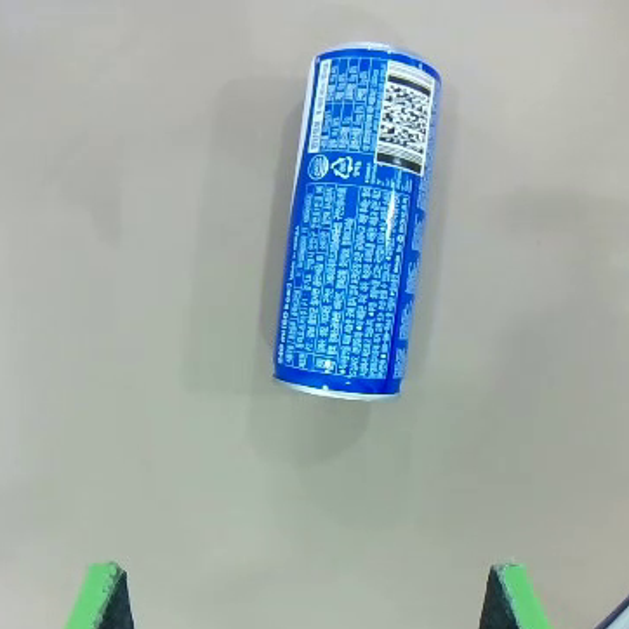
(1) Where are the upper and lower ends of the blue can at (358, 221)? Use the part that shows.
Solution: (379, 45) and (337, 397)
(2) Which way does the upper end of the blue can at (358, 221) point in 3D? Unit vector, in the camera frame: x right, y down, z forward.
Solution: [0.12, -0.99, -0.03]
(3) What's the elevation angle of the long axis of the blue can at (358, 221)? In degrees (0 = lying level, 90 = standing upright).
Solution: 0°
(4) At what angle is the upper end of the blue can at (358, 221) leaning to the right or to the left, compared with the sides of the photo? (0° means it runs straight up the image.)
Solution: 7° to the right
